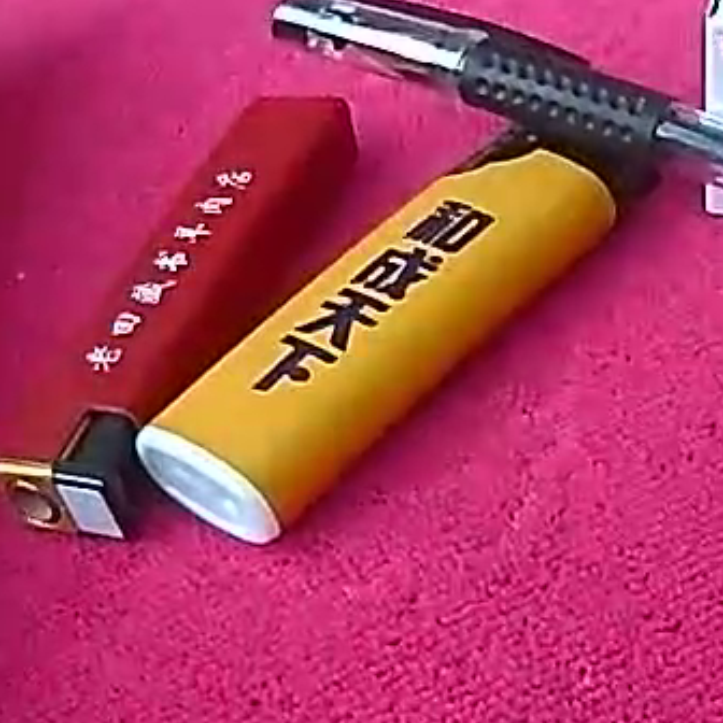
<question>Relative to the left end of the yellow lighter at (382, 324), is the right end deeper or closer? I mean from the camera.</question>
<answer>Deeper</answer>
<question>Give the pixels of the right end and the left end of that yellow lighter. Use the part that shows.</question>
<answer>(593, 149) and (180, 511)</answer>
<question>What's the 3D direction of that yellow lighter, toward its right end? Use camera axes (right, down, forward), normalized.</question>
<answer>[0.66, -0.59, 0.47]</answer>
